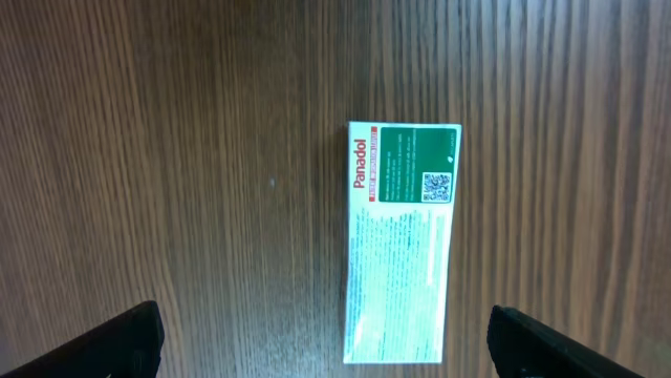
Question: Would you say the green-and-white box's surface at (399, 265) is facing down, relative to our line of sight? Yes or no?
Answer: Yes

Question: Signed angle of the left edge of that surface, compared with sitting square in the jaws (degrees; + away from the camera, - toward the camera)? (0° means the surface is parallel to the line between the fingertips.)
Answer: -2

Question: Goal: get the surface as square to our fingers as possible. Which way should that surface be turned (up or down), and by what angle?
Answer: Turn it down by 14 degrees

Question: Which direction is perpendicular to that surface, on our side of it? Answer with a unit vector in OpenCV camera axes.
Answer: (0.04, 0.18, -0.98)

